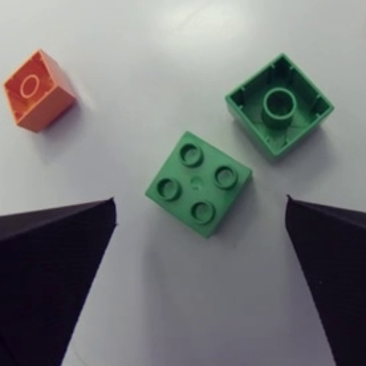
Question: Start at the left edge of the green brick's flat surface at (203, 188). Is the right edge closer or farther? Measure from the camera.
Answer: closer

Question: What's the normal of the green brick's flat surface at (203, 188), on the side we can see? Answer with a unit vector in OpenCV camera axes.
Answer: (-0.22, -0.10, -0.97)

